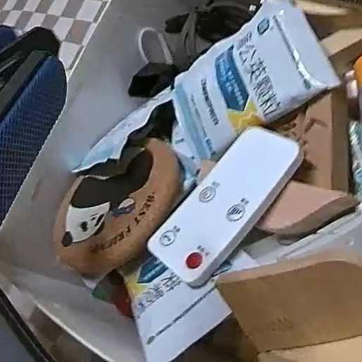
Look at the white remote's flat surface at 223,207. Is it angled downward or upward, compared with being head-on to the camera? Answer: upward
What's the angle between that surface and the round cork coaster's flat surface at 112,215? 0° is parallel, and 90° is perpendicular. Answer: 6 degrees
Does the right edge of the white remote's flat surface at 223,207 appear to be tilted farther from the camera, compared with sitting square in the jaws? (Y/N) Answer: N
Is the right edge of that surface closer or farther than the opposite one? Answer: closer
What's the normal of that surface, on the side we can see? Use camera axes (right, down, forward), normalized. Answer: [-0.56, -0.50, -0.66]
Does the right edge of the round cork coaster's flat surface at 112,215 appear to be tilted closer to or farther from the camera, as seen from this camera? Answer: closer to the camera
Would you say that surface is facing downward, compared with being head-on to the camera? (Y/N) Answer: N
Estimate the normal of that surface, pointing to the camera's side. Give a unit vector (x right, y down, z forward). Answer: [-0.62, -0.52, -0.58]
